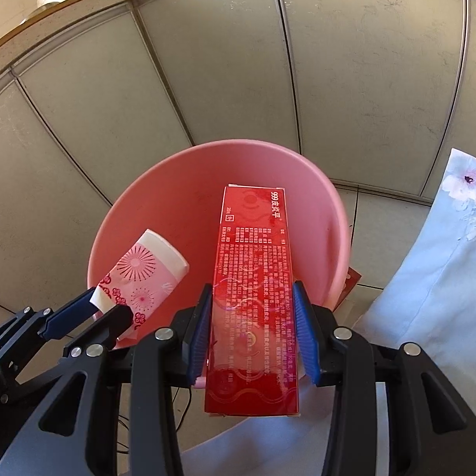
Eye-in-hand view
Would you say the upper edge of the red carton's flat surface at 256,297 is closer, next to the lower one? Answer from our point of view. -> no
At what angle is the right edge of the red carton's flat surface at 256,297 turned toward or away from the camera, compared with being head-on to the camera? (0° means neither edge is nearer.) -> away by 5 deg
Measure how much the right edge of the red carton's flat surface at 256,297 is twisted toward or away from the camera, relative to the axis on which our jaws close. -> away by 4 deg
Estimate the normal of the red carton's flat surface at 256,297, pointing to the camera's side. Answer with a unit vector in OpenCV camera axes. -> (0.02, -0.58, -0.82)
